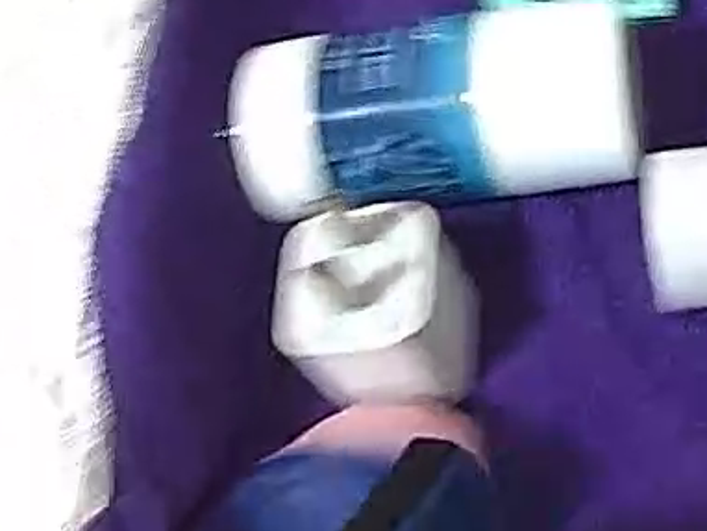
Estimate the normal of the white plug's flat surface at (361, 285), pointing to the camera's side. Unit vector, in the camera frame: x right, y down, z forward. x=-0.33, y=-0.47, z=-0.82
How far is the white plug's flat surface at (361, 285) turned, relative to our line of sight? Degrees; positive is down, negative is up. -28
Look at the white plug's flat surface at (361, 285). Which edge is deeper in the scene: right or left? Left
